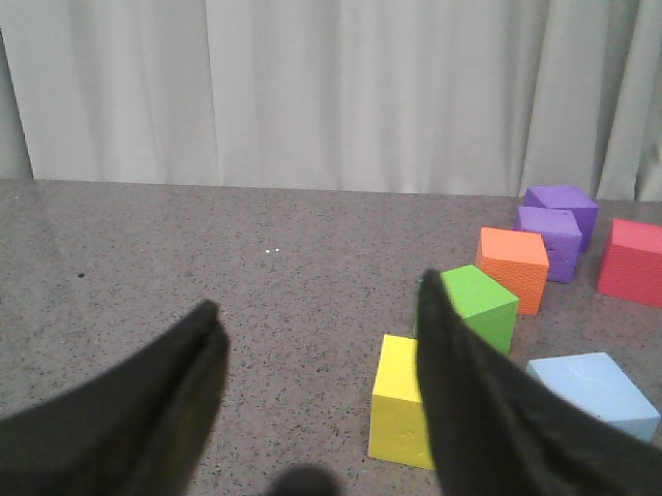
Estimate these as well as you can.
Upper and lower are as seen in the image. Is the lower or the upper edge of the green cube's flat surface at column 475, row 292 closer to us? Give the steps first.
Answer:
Normal (right, down, forward): x=-0.01, y=-0.86, z=-0.51
Result: the lower edge
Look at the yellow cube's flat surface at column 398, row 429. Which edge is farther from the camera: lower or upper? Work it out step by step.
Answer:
Normal (right, down, forward): x=-0.24, y=0.51, z=-0.83
Result: the lower edge
